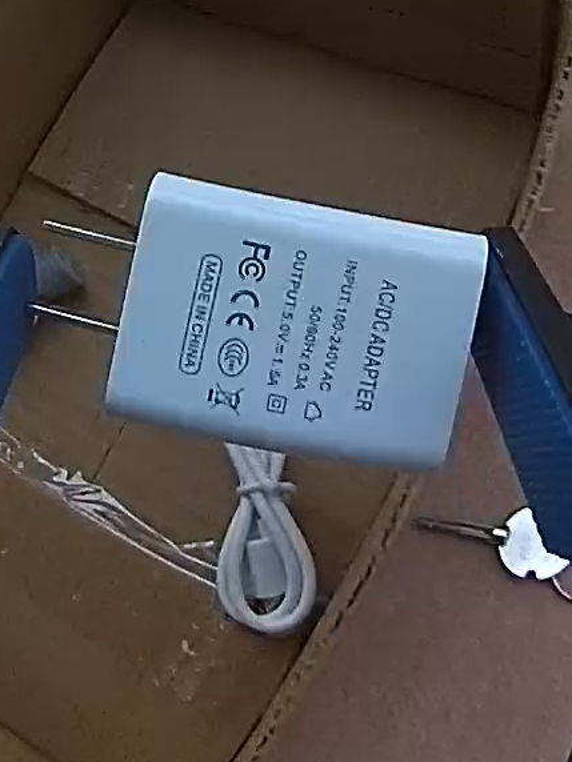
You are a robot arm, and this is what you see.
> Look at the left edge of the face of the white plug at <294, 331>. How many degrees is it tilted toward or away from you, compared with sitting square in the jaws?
0 deg.
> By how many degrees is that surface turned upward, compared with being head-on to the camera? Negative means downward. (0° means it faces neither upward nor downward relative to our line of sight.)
-4
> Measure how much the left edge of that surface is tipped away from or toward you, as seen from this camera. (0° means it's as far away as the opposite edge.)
Toward by 3 deg.
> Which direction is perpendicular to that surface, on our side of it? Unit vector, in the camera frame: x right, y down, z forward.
x=0.05, y=0.13, z=-0.99
